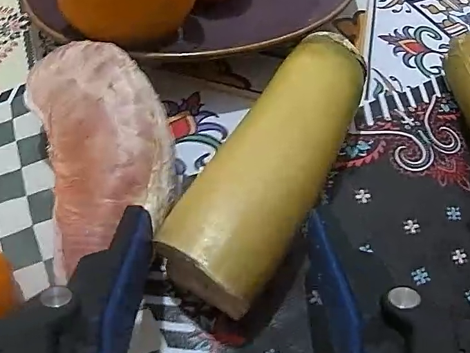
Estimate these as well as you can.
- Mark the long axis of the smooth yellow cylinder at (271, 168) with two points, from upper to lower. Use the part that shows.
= (348, 41) and (190, 292)
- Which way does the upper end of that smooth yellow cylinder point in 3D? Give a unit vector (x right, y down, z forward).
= x=0.50, y=-0.72, z=0.48
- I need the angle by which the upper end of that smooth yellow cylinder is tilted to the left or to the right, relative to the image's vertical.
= to the right by 32°
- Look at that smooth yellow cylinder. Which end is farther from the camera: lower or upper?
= the upper end
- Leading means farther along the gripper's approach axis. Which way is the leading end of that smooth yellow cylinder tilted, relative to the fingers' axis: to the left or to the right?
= to the right
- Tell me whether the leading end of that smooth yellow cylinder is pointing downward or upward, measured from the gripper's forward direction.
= upward
